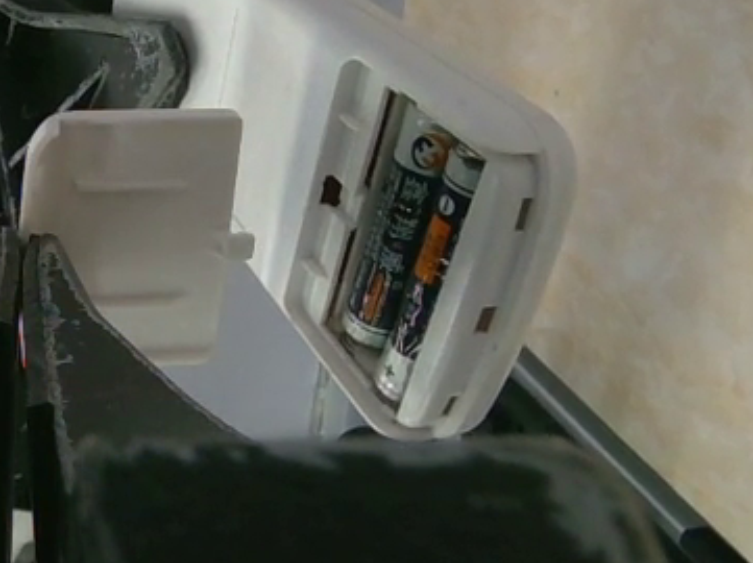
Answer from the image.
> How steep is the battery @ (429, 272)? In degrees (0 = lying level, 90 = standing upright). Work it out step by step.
Ends: upper (471, 147); lower (386, 398)
Axis, lower to upper (right, down, forward): x=0.26, y=-0.80, z=-0.54
Up: x=-0.89, y=0.13, z=-0.43
Result: 6 degrees
